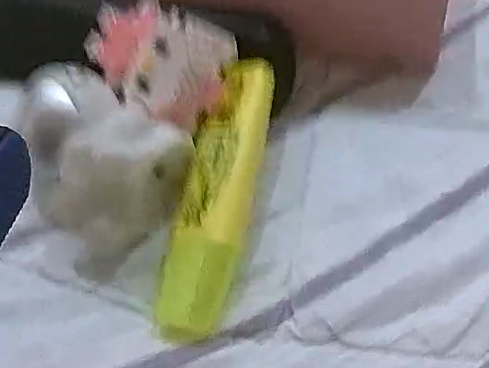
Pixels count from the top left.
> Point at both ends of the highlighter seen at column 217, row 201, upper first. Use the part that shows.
column 252, row 57 and column 182, row 342
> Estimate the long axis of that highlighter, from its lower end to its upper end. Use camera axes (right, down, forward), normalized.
(0.20, -0.91, 0.36)
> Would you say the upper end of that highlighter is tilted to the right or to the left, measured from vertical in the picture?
right
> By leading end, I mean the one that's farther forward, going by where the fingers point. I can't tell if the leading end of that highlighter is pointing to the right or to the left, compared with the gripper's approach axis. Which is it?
right
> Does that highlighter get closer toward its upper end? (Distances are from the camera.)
no
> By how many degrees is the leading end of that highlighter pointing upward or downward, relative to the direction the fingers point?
up by 32°
